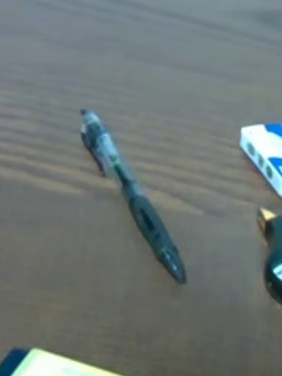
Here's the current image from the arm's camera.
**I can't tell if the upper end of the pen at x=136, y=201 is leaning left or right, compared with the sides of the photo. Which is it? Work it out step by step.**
Ends: upper x=81, y=111; lower x=186, y=282
Result: Left.

